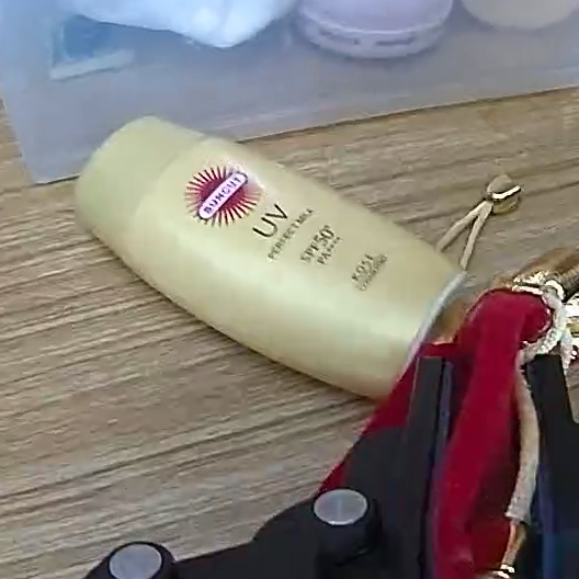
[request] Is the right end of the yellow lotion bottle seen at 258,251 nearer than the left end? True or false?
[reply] True
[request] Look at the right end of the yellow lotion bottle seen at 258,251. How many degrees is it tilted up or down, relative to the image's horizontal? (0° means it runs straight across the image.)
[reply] 32° down
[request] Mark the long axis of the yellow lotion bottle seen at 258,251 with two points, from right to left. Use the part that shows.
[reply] 426,349 and 97,146
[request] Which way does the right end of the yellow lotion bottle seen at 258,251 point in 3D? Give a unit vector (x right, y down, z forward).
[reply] (0.79, 0.47, -0.39)
